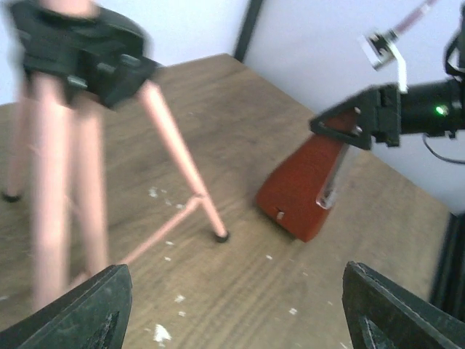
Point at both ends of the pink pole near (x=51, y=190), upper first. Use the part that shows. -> (x=55, y=76) and (x=49, y=308)
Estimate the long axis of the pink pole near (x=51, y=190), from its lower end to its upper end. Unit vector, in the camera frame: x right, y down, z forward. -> [0.19, -0.95, -0.26]
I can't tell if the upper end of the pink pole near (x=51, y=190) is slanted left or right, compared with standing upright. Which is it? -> Right
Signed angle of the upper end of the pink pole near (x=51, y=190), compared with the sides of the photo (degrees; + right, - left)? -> 1
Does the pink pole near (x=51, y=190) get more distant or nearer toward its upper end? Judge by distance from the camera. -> Nearer
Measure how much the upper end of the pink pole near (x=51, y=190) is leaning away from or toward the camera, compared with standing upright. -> Away by 27°
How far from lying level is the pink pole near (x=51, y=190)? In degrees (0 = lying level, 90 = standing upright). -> 60°
